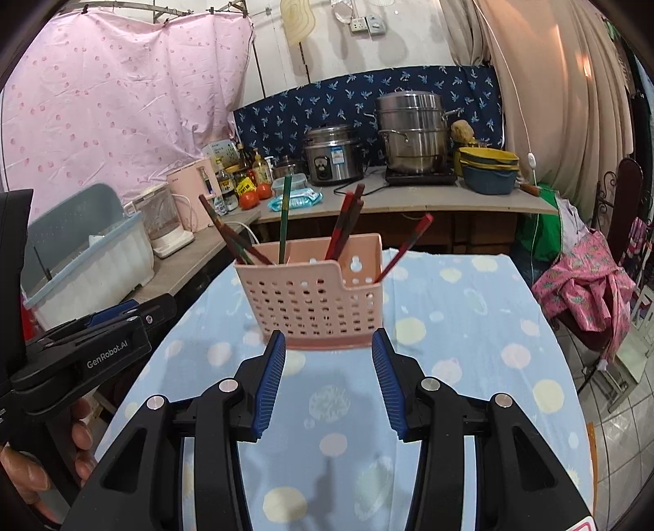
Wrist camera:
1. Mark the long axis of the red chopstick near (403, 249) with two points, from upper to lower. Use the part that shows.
(431, 215) and (375, 284)
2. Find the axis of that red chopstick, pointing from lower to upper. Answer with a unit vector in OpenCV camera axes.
[0.29, -0.56, -0.78]
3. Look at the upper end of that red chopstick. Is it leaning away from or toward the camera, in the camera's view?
toward
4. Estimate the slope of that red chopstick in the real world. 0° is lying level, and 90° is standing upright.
56°
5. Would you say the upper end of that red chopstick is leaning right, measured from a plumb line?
yes
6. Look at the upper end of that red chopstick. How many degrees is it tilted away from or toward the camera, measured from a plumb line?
17° toward
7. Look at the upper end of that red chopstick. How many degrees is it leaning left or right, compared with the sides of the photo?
40° right
